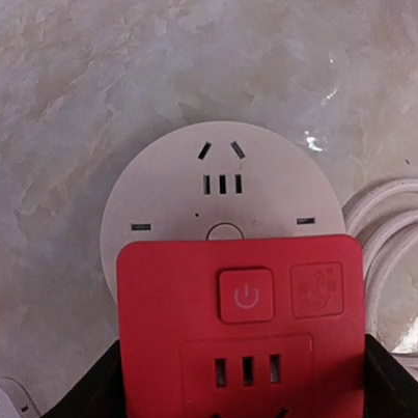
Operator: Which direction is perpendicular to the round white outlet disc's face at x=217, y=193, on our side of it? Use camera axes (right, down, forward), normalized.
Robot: x=0.00, y=-0.17, z=-0.99
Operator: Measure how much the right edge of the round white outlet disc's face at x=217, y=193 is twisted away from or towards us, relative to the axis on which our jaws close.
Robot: 5 deg away
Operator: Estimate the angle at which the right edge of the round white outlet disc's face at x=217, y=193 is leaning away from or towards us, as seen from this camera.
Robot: 1 deg away
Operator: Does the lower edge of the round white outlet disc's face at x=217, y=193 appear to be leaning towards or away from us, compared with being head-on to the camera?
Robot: towards
